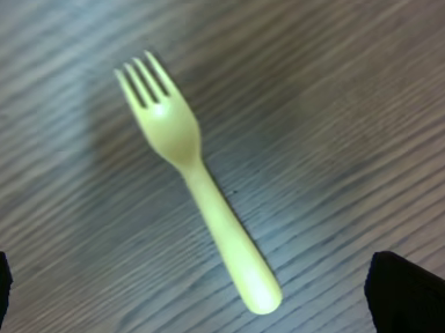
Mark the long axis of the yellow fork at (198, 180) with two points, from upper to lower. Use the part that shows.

(132, 59) and (271, 311)

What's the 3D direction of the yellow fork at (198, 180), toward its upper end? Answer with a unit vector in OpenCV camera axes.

(-0.43, -0.82, -0.37)

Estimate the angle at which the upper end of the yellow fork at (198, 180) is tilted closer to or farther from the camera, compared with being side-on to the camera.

closer by 25 degrees

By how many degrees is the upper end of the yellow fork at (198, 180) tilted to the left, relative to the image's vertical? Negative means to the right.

29

